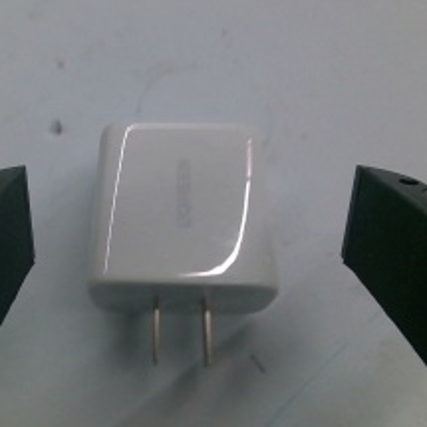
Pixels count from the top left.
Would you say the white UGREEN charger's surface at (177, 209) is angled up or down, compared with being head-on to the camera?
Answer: Up.
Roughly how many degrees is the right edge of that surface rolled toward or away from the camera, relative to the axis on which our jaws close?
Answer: 0°.
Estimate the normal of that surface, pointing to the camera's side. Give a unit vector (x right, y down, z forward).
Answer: x=0.13, y=-0.45, z=-0.88
